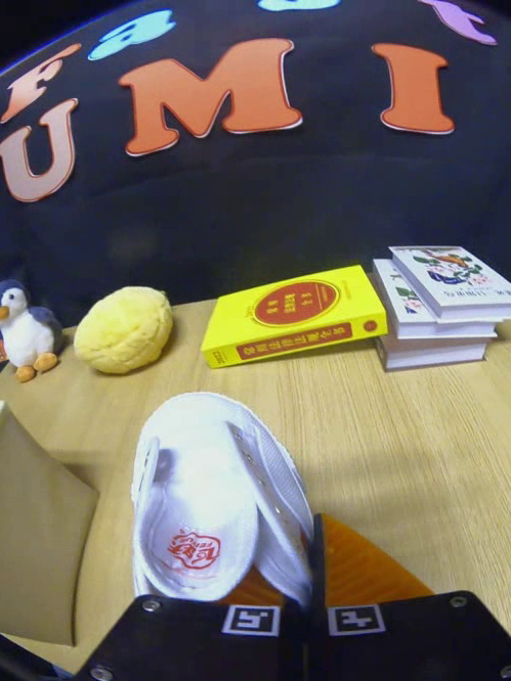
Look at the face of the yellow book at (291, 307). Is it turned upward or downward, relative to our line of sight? upward
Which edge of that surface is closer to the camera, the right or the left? the right edge
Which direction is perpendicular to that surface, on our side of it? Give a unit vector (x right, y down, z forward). x=-0.31, y=-0.76, z=-0.57
